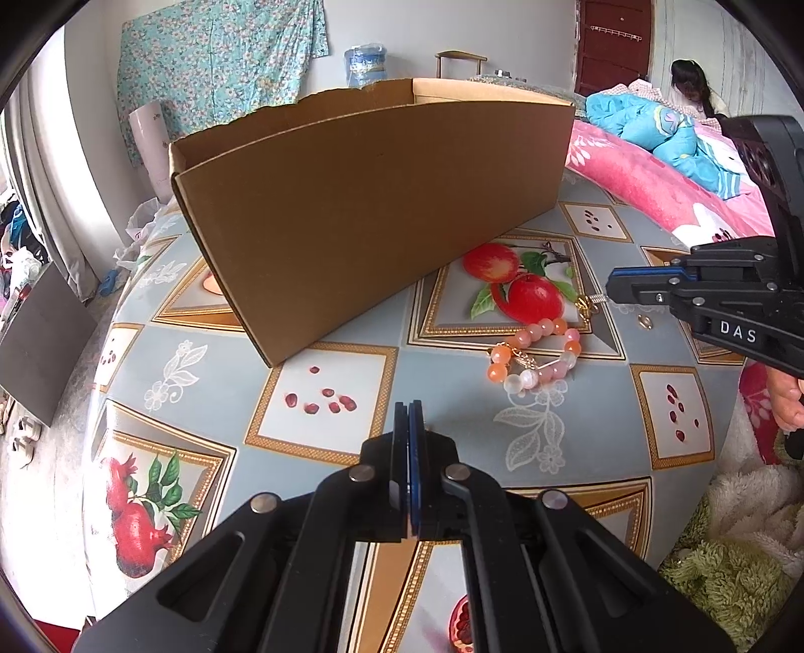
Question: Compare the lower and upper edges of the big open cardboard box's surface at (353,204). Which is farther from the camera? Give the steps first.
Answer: Normal (right, down, forward): (0.63, 0.60, -0.50)
Result: lower

